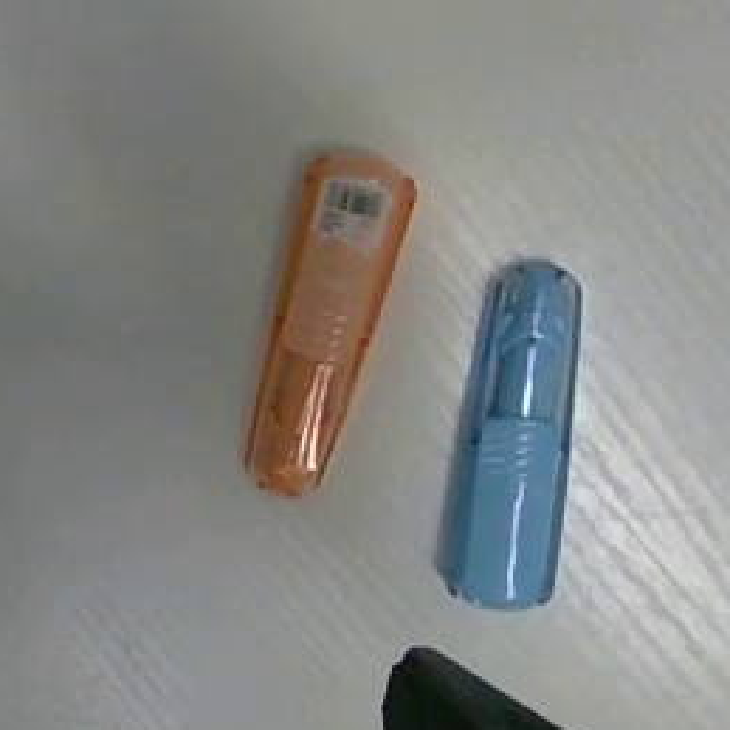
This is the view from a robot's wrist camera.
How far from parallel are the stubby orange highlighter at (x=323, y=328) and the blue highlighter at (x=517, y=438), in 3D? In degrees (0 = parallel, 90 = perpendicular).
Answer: 12°
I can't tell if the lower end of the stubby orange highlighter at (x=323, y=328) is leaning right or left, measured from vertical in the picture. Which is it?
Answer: left
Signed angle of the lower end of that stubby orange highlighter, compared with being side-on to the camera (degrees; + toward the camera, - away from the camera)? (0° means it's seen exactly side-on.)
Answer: -8
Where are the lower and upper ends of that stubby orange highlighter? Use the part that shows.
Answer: (x=279, y=493) and (x=370, y=154)
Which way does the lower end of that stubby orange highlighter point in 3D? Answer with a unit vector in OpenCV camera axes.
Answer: x=-0.26, y=0.95, z=0.15
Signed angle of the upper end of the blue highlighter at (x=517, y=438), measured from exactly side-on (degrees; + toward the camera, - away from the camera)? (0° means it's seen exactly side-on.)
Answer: 6
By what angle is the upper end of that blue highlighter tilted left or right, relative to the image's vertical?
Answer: 7° right
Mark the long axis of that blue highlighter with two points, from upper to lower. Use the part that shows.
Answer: (x=537, y=262) and (x=497, y=609)
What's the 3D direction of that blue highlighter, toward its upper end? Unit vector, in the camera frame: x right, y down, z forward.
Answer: x=0.08, y=-1.00, z=-0.05
